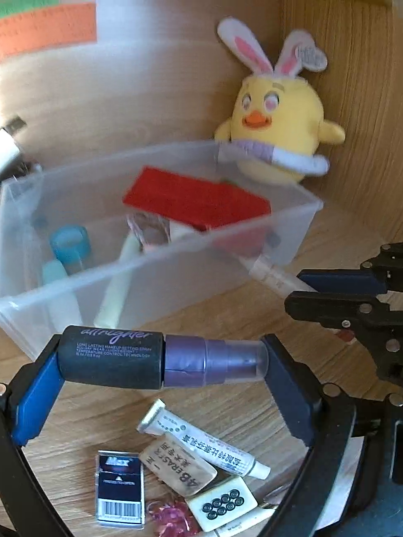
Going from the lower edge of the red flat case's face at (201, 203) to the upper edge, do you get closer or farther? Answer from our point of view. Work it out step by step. Normal (right, down, forward): x=0.05, y=-0.48, z=-0.88
Result: farther
